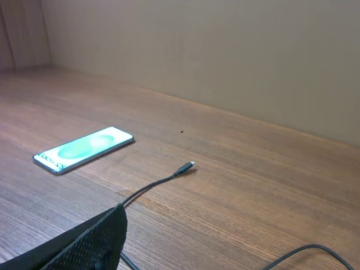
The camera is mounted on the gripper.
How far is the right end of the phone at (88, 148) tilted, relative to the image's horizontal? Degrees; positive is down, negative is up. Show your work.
Ends: right (130, 130); left (38, 169)
Result: -23

